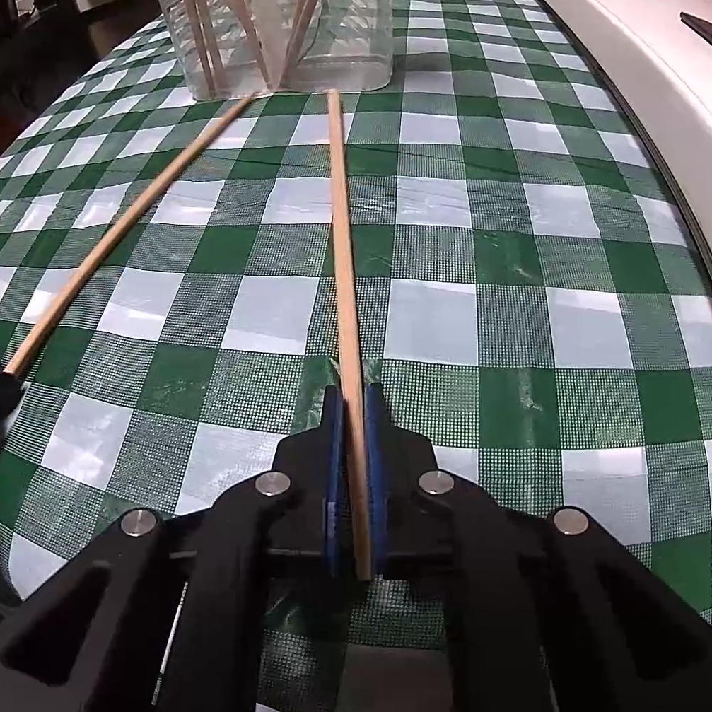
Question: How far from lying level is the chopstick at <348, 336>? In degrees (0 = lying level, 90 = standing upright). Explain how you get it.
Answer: Ends: upper <333, 90>; lower <365, 581>
Axis, lower to upper (right, down, forward): [-0.06, -0.87, 0.50]
Up: [-0.08, -0.47, -0.88]
Result: 1°

